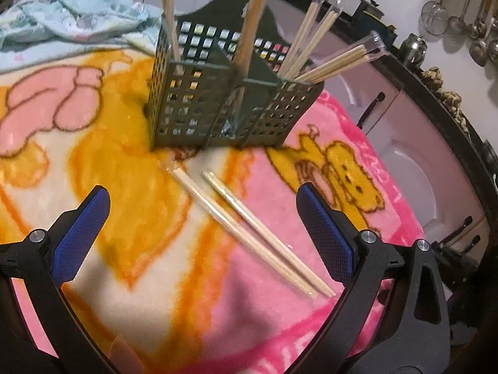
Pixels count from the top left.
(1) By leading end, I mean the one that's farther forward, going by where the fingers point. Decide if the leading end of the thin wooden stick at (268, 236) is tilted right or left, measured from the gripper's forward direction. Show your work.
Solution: Ends: left (204, 171); right (332, 297)
Axis, right to left (right, down, forward): x=-0.70, y=-0.70, z=0.08
Fingers: x=-0.21, y=-0.50, z=0.84
Result: left
